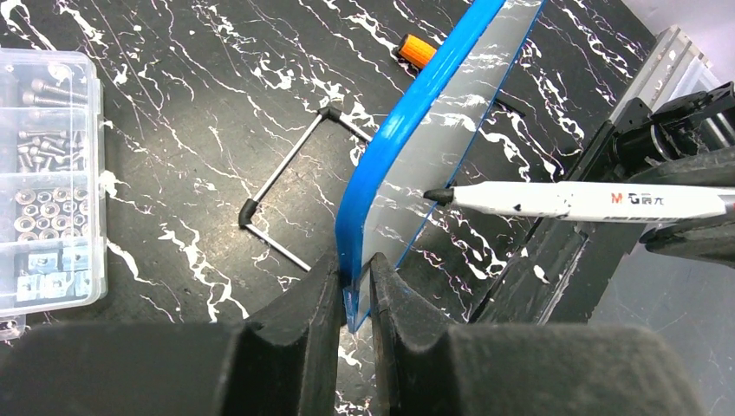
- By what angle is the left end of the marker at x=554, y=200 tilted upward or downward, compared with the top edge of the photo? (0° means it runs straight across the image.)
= up by 2°
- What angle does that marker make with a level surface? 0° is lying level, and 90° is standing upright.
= 15°
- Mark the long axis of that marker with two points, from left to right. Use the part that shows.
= x=424, y=195 and x=734, y=207
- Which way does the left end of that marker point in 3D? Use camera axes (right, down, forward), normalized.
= (-1.00, -0.04, -0.05)
